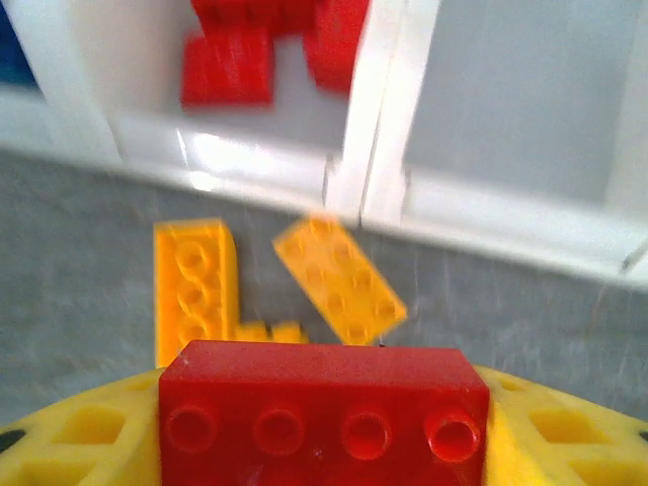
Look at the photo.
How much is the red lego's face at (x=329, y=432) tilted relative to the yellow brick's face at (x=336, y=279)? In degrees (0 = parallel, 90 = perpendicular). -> 9°
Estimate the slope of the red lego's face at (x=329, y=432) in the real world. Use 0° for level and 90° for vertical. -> 8°
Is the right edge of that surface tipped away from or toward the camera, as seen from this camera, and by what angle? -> 2° away from the camera
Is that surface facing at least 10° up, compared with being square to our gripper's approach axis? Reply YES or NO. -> YES
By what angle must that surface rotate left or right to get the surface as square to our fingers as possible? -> turn it 2° left
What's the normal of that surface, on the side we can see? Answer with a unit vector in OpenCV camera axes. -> [0.02, 0.01, -1.00]
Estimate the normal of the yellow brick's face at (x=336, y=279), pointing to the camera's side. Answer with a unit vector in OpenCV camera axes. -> [-0.11, -0.09, -0.99]
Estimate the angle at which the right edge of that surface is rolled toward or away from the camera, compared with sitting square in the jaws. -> 5° toward the camera
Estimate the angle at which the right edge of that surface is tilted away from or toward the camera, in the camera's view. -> 4° toward the camera
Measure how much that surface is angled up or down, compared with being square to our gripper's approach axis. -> 32° up
